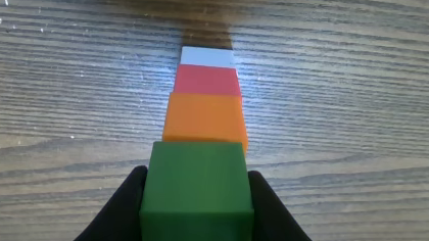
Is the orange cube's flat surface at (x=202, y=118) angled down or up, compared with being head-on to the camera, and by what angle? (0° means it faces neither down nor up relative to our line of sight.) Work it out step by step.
Normal (right, down, forward): (0.09, -0.78, -0.62)
Result: 52° up
